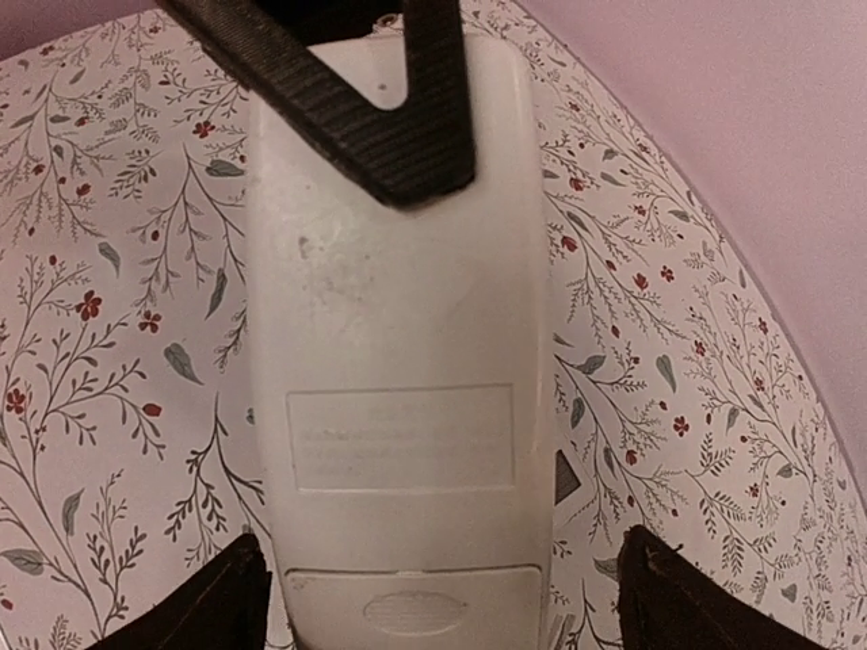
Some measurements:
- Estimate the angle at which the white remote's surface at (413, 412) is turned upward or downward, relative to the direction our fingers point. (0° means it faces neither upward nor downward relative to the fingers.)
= upward by 23°
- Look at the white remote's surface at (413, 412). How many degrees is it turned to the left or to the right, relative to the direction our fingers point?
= 0°
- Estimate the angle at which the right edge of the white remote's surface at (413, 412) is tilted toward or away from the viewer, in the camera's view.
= toward the viewer by 3°
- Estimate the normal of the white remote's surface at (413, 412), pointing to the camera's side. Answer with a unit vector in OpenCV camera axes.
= [-0.01, 0.04, -1.00]
